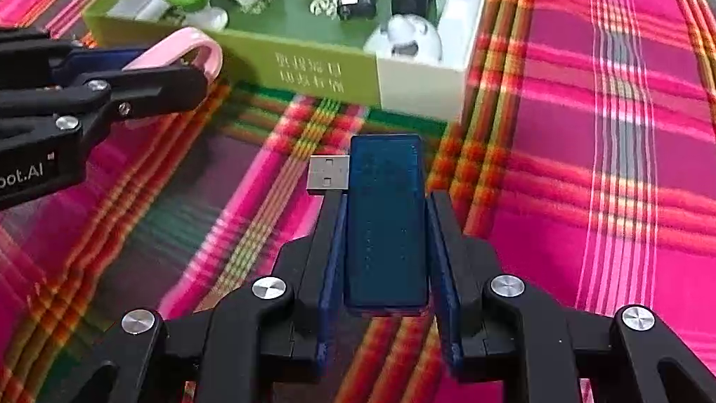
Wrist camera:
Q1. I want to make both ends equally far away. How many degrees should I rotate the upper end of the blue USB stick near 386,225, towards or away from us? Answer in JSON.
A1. {"turn": "towards", "degrees": 21}

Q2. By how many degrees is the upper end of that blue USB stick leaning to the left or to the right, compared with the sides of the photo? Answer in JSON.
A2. {"direction": "none", "degrees": 0}

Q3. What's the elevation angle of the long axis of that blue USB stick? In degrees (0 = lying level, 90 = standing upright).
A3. 5 degrees

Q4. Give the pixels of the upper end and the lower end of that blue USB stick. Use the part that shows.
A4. 386,135 and 386,314

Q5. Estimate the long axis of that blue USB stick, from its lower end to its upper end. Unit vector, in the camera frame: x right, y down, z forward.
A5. x=0.03, y=-0.92, z=0.40

